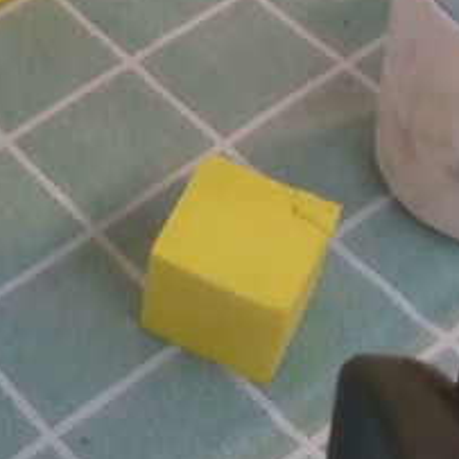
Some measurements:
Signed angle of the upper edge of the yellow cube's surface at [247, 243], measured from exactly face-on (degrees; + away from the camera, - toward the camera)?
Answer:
32
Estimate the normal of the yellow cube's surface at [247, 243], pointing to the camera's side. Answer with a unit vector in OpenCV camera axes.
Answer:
(0.11, -0.53, -0.84)
